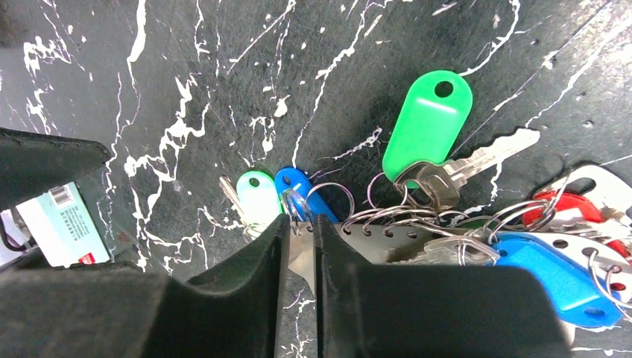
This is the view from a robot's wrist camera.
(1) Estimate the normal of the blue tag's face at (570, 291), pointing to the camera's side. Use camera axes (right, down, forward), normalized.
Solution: [-0.33, 0.47, -0.82]
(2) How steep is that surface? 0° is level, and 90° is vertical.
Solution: 8°
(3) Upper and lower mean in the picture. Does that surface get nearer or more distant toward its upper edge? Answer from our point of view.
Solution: nearer
